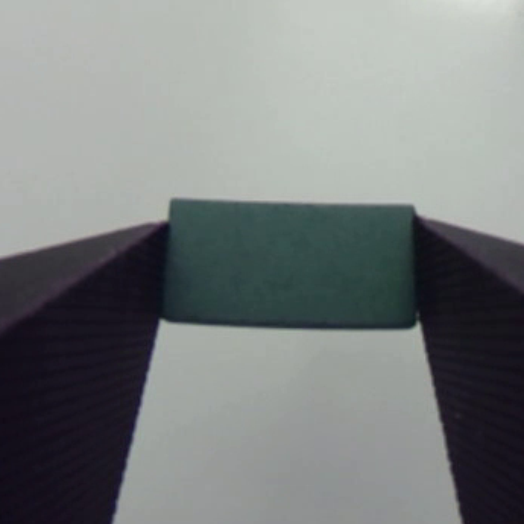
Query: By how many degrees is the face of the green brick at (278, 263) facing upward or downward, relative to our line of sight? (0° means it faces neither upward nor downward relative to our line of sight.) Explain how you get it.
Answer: Normal (right, down, forward): x=-0.08, y=-0.09, z=-0.99
Result: 5 deg upward
